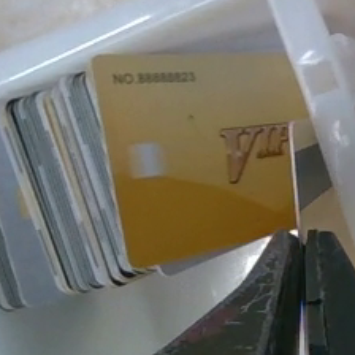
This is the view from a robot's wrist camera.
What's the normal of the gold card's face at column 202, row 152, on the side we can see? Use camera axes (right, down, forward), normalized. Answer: [0.28, -0.05, -0.96]
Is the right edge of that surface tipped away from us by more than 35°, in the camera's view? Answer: no
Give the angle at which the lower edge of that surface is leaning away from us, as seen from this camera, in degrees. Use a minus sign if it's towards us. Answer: -5
